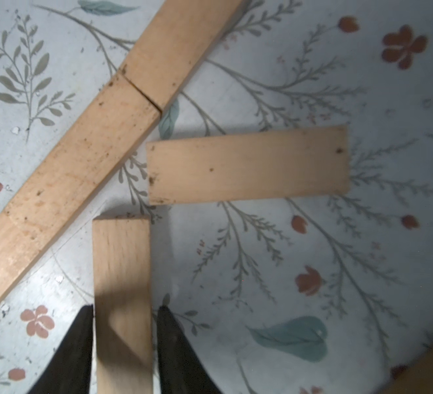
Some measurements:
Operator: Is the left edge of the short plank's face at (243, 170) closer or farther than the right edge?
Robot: Closer
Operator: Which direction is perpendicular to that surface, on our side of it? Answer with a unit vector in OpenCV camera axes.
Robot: x=0.28, y=0.07, z=-0.96
